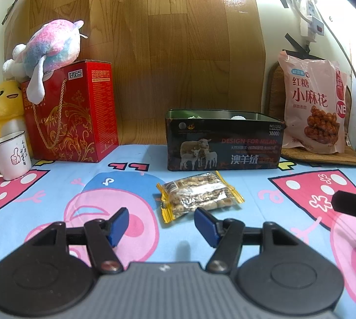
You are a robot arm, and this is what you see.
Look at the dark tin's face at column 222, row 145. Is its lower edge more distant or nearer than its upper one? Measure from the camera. more distant
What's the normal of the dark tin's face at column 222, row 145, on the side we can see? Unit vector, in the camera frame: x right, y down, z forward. x=0.03, y=0.37, z=-0.93
